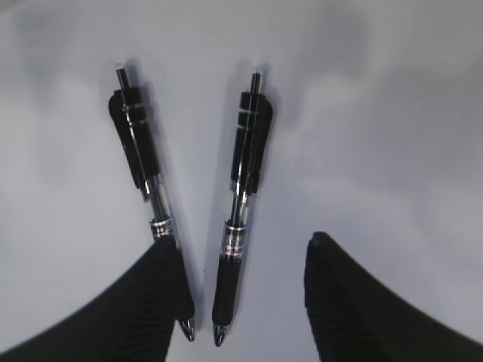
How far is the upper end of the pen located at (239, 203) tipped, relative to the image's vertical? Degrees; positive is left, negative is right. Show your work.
Ends: upper (261, 73); lower (216, 345)
Result: -9

